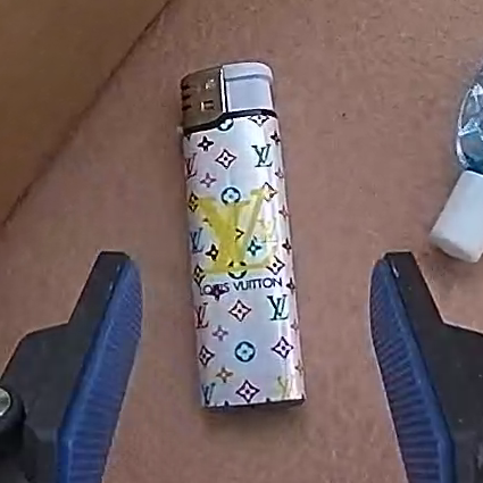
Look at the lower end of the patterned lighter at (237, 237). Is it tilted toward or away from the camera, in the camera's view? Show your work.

Ends: lower (250, 409); upper (226, 64)
Axis, upper to lower (right, down, forward): [0.07, 0.97, -0.23]
Result: toward the camera

